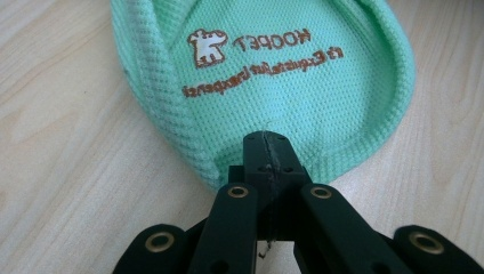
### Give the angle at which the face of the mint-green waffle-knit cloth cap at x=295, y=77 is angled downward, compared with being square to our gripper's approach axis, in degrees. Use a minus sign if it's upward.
-36

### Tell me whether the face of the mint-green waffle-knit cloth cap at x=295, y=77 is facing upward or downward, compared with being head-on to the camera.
up

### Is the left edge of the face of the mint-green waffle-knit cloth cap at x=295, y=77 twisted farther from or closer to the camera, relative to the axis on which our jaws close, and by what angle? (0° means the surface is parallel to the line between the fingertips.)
closer by 7°

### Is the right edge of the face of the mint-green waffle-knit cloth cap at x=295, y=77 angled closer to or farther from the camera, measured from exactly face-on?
farther

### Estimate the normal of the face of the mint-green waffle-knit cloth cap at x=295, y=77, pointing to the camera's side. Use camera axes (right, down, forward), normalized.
(0.13, -0.31, -0.94)

